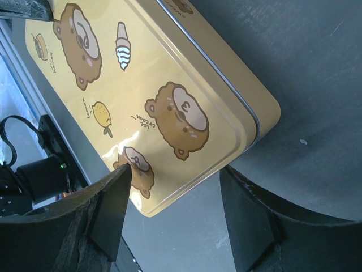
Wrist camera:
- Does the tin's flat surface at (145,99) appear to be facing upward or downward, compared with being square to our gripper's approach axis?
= Upward.
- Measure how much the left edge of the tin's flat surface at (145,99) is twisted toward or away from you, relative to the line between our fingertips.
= 37° away from me.
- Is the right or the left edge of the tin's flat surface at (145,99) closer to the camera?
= The right edge.
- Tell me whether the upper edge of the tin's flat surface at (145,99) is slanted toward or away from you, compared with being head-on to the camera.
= Toward me.
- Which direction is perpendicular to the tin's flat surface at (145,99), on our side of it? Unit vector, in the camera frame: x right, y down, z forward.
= [-0.60, 0.30, -0.74]
